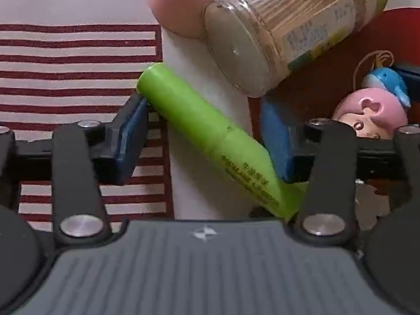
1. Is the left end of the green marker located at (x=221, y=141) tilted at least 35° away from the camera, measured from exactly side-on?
No.
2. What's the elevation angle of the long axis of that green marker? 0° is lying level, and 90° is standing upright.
16°.
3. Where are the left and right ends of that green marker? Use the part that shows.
(x=146, y=69) and (x=298, y=211)
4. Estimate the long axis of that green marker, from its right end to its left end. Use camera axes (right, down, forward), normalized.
[-0.68, -0.67, 0.30]
